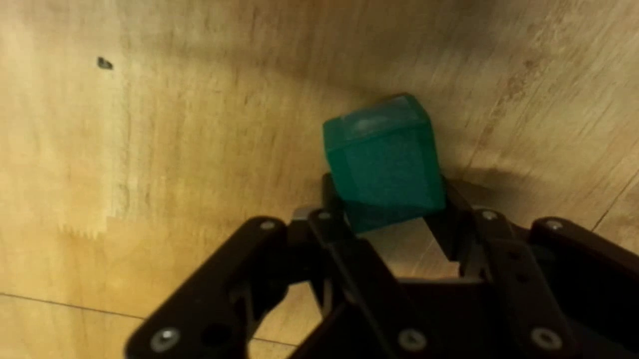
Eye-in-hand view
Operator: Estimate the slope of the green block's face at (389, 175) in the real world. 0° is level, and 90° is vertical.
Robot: 4°.
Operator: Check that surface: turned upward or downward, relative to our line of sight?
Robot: Down.
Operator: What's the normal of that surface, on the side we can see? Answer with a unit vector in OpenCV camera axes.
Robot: x=-0.06, y=0.38, z=-0.92
